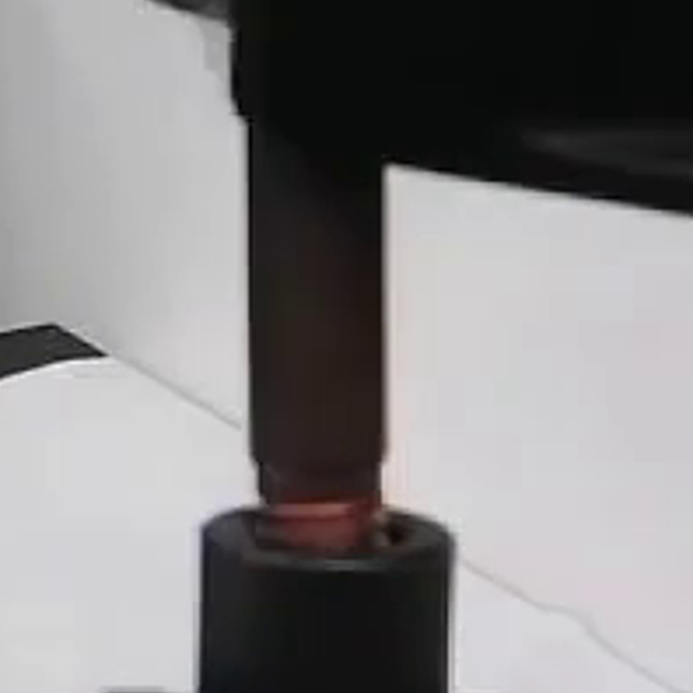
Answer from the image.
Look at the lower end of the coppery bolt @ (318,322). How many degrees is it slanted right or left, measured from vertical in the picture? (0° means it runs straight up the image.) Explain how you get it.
Ends: lower (316,524); upper (320,119)
Result: left by 1 degree
